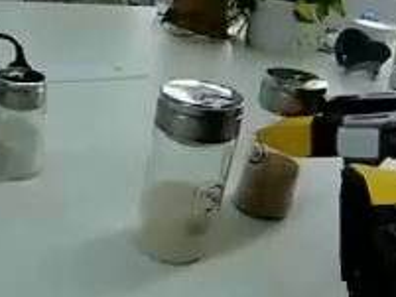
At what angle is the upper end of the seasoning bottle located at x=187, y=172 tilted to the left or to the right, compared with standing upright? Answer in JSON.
{"direction": "left", "degrees": 1}

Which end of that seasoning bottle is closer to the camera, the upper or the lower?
upper

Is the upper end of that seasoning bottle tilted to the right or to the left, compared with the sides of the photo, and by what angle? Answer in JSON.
{"direction": "right", "degrees": 11}

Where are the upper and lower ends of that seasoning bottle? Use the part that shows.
x=204, y=81 and x=168, y=262

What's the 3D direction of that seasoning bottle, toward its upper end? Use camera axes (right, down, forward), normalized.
x=0.16, y=-0.89, z=-0.44

